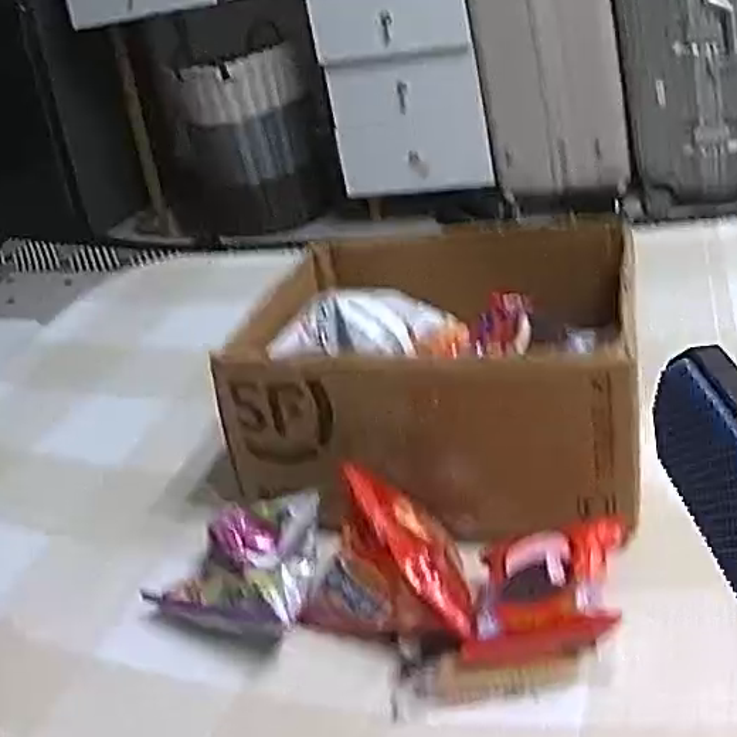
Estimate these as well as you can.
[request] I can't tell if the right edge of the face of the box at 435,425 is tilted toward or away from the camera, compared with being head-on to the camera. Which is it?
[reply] toward
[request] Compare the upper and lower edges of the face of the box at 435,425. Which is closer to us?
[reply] upper
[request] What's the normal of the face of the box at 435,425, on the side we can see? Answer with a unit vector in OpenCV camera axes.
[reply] x=-0.32, y=0.47, z=-0.82
